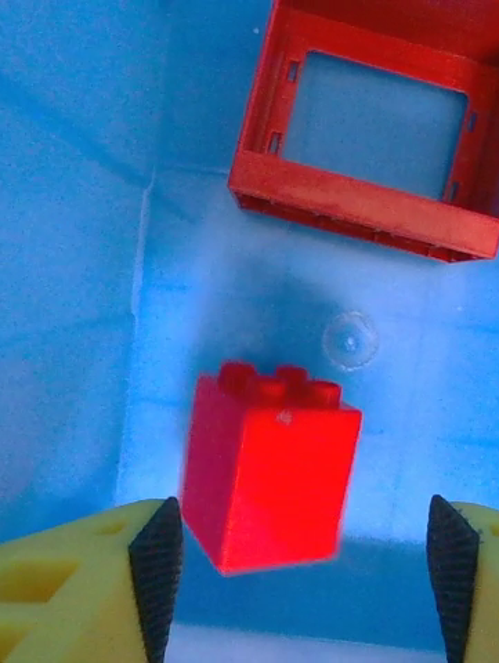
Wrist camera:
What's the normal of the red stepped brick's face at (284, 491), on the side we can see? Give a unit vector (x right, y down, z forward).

(0.26, 0.12, -0.96)

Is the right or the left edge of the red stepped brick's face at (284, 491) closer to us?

the left edge

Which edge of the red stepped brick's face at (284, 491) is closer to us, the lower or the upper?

the upper edge

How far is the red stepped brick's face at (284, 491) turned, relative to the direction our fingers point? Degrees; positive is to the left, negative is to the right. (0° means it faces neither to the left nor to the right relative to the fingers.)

-23

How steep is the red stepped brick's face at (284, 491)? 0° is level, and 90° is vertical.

20°

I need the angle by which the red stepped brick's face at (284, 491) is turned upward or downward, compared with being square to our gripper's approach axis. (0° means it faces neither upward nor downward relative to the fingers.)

upward by 20°

